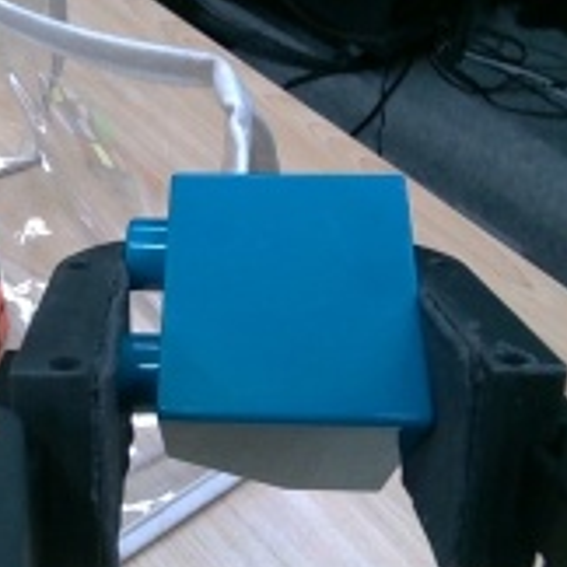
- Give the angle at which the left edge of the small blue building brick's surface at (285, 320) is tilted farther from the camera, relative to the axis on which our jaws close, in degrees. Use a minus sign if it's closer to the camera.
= 3
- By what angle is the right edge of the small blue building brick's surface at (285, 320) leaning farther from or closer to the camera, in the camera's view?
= 5° farther.
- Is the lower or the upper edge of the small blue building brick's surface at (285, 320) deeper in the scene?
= Upper.
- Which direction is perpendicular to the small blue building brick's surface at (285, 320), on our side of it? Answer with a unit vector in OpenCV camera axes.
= (0.07, -0.46, -0.89)
